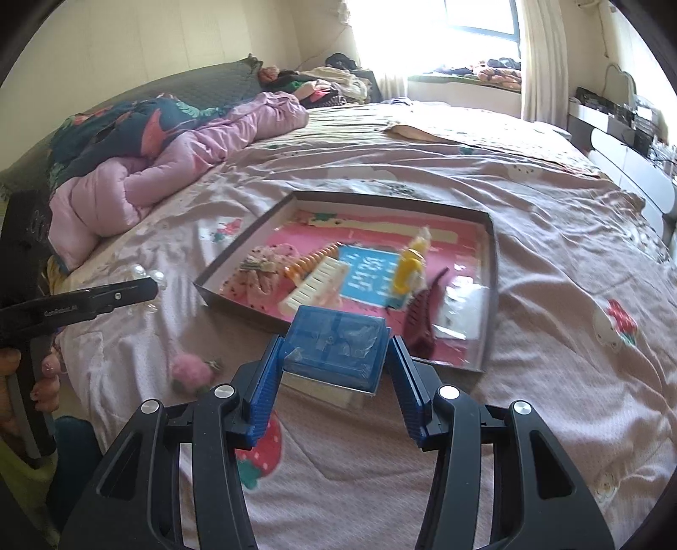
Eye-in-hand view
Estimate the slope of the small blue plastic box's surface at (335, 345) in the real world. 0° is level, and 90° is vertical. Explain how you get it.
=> Normal (right, down, forward): x=-0.13, y=-0.68, z=-0.72
Up: x=-0.14, y=-0.72, z=-0.68
Result: 4 degrees
